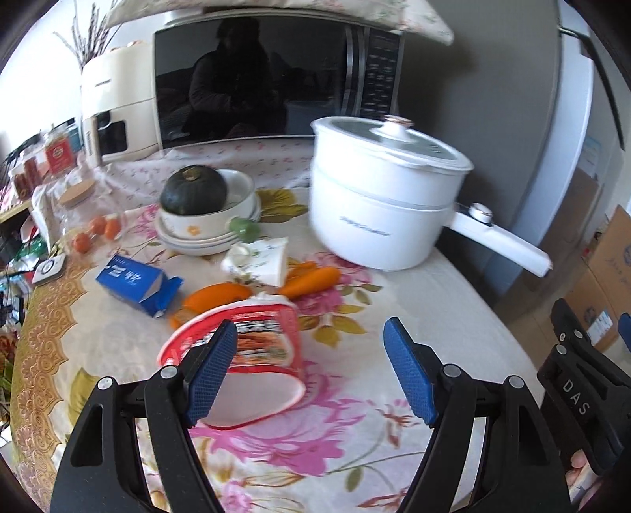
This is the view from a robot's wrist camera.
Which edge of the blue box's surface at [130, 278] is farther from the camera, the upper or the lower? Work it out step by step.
Normal (right, down, forward): [0.09, -0.70, -0.71]
Result: The upper edge
